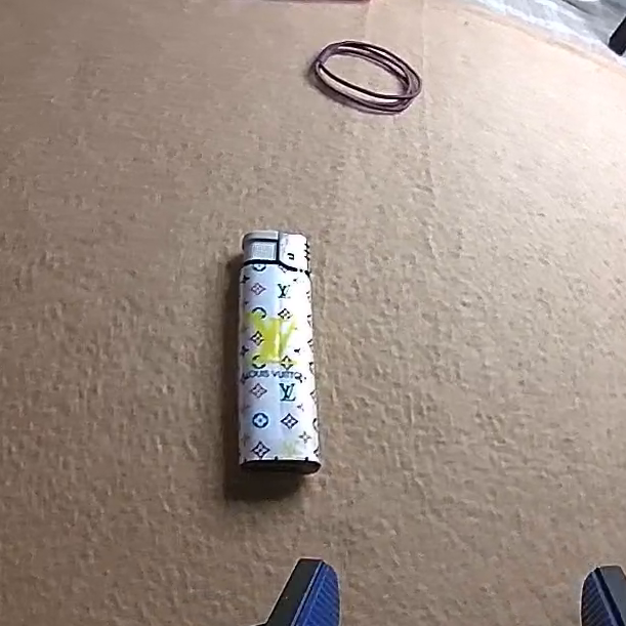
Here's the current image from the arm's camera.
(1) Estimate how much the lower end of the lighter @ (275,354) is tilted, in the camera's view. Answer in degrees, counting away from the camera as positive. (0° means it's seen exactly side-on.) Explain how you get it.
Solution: Ends: lower (282,476); upper (272,231)
Axis, upper to lower (right, down, forward): (0.06, 0.83, -0.55)
Result: -31
